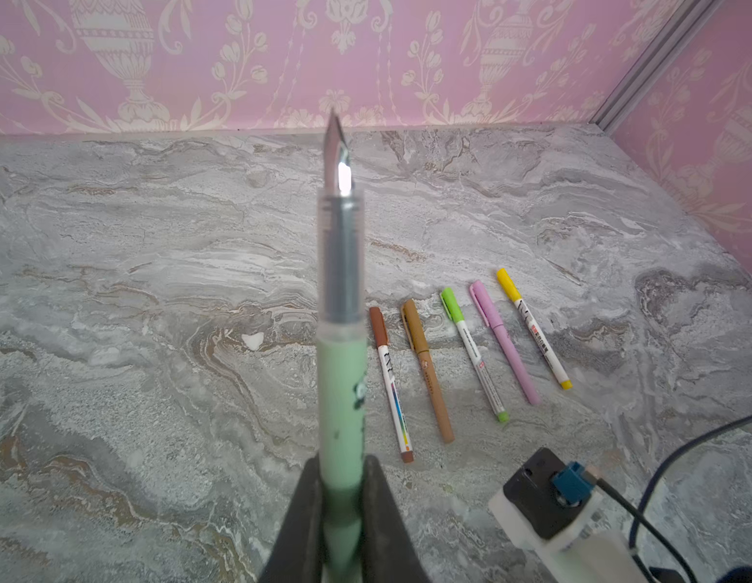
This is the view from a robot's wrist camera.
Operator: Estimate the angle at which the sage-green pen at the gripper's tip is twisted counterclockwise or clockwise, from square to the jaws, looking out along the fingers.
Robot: counterclockwise by 1 degree
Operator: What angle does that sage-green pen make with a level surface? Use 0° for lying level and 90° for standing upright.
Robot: 44 degrees
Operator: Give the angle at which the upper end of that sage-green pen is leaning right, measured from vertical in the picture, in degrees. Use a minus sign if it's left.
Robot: -1
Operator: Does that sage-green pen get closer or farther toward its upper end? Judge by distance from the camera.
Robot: closer
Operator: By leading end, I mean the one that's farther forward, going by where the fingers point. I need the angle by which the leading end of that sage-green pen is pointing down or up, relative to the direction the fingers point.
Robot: up by 74 degrees
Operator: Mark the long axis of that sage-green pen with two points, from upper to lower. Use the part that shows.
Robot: <336, 111> and <344, 582>
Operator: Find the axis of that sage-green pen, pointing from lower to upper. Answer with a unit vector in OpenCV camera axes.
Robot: x=0.00, y=-0.98, z=-0.20
